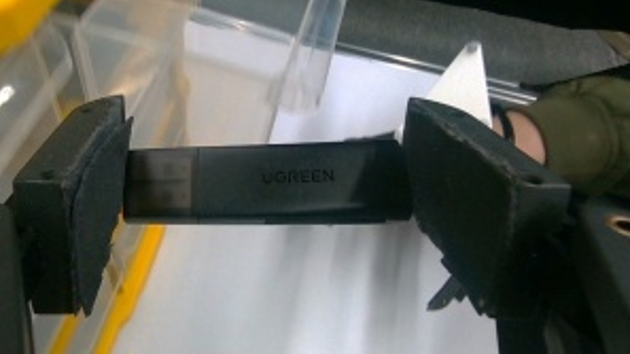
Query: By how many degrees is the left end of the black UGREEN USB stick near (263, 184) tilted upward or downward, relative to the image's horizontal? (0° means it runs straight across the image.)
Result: Down by 2°.
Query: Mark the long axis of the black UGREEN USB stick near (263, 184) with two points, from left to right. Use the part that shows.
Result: (124, 187) and (408, 180)
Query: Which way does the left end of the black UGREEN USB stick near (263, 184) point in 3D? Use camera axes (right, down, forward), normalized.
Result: (-0.99, 0.04, -0.12)
